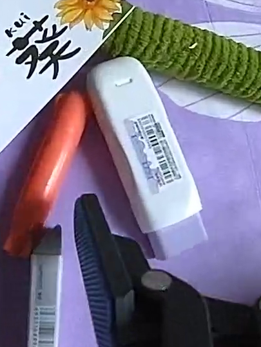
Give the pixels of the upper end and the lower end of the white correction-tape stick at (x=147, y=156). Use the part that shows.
(x=112, y=58) and (x=178, y=254)

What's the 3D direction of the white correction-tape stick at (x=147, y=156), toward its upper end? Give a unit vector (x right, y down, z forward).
[-0.32, -0.95, 0.05]

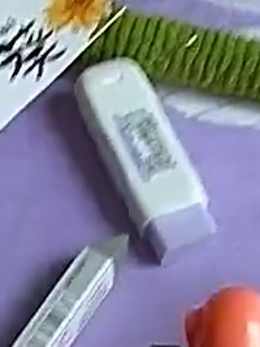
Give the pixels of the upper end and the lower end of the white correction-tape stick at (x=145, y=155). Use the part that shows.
(x=101, y=63) and (x=189, y=247)

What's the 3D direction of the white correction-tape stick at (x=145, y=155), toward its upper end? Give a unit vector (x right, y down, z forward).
[-0.38, -0.82, 0.44]

